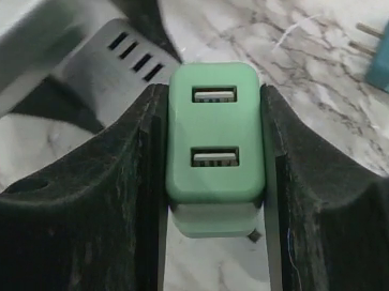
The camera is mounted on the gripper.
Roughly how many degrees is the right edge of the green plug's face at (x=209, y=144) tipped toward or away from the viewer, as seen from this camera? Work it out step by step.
Normal (right, down, forward): x=-0.07, y=-0.28, z=-0.96
Result: toward by 2 degrees
